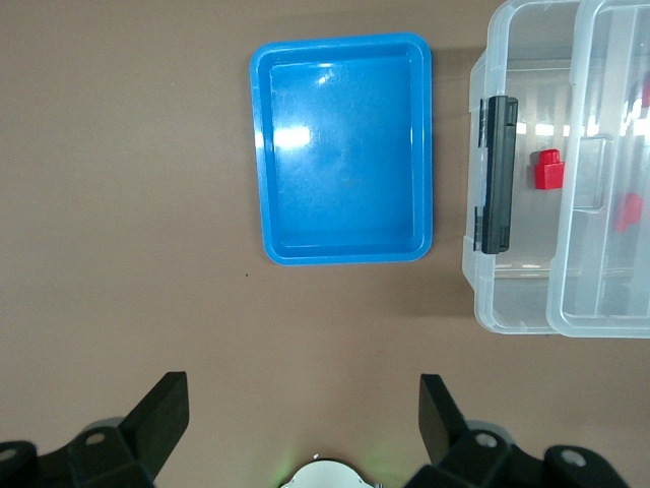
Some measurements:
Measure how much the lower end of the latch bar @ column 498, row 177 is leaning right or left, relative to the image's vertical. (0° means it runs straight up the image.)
4° left
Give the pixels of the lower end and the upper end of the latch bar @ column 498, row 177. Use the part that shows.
column 493, row 254 and column 504, row 95
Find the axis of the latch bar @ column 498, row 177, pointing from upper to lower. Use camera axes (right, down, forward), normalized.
(0.01, 0.98, 0.18)
